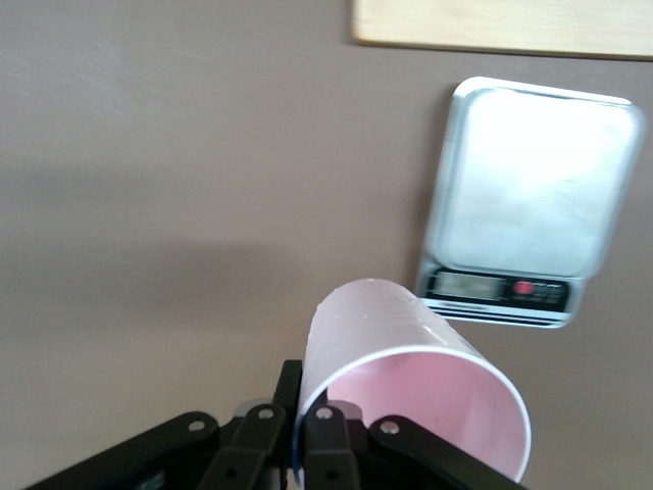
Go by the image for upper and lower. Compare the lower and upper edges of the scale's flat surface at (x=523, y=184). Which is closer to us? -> The upper edge.
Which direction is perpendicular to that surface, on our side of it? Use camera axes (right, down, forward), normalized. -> [0.02, 0.28, -0.96]
